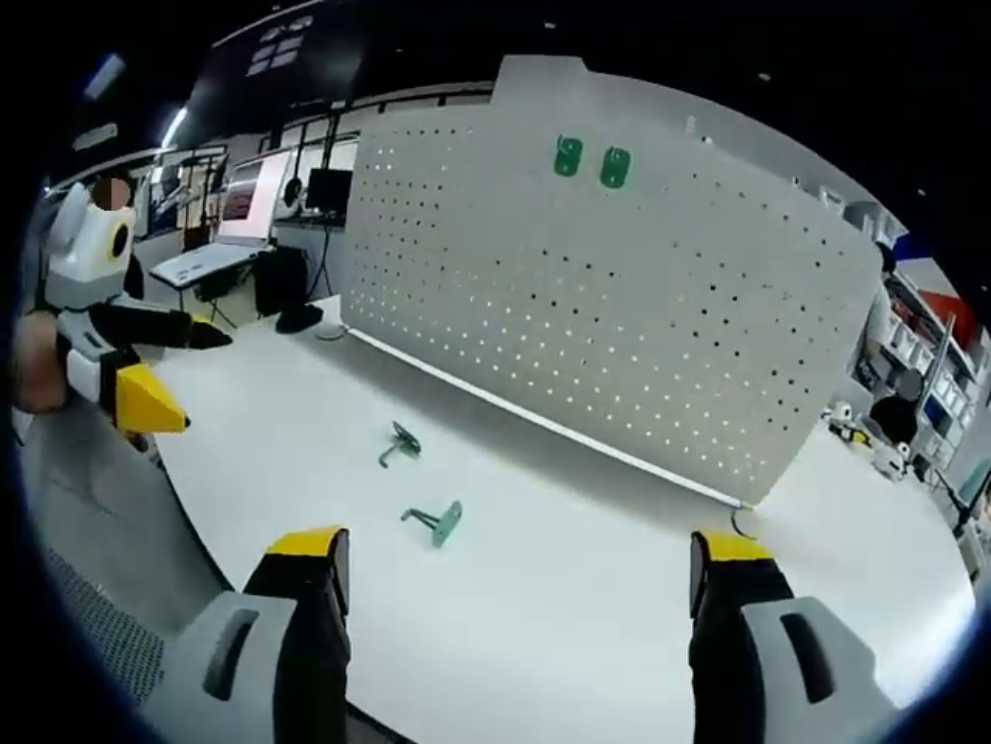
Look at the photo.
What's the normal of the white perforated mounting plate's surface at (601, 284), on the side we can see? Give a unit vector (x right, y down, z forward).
[-0.47, 0.35, -0.81]

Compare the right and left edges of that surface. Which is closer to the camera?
The right edge.

